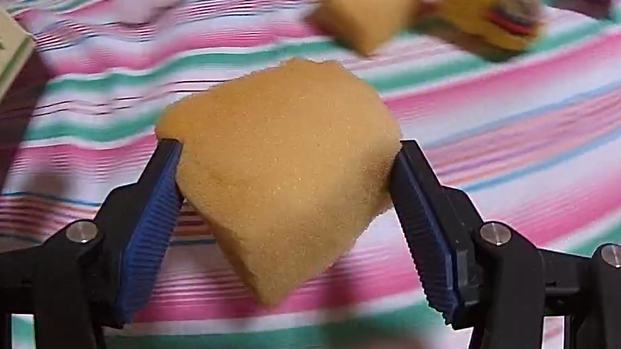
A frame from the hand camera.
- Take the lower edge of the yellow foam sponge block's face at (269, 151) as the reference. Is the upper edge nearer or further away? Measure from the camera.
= Further away
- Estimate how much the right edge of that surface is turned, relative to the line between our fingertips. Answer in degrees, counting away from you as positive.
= -4
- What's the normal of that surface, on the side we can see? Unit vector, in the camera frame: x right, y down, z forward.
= (-0.02, -0.57, -0.82)
